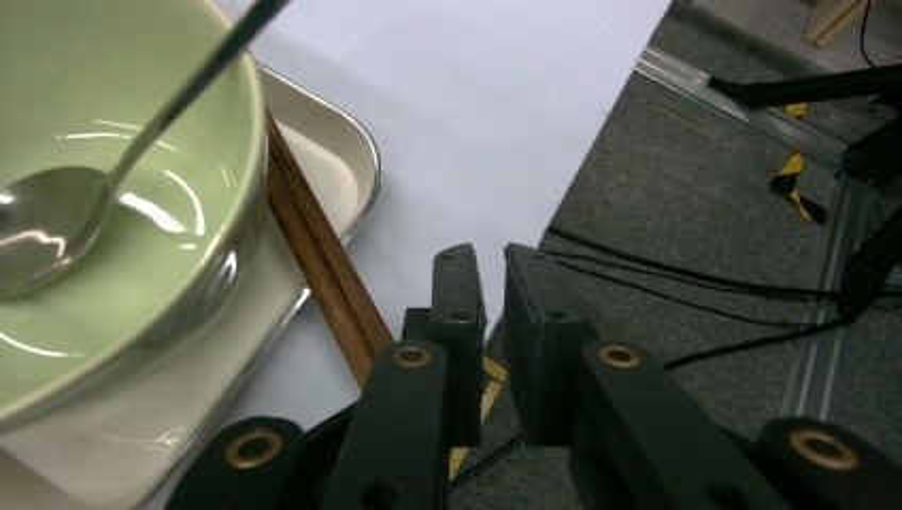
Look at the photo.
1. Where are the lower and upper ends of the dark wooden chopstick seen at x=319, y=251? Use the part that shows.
x=379, y=374 and x=254, y=119
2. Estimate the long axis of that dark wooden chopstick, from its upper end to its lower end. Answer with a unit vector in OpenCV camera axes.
(0.48, 0.84, -0.24)
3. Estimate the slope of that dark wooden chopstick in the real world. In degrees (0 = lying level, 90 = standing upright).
2°
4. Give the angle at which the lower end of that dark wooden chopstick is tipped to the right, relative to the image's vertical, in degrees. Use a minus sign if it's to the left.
26
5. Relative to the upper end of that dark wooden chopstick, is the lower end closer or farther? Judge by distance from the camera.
closer
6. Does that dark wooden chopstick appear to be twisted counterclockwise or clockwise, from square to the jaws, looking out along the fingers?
CCW
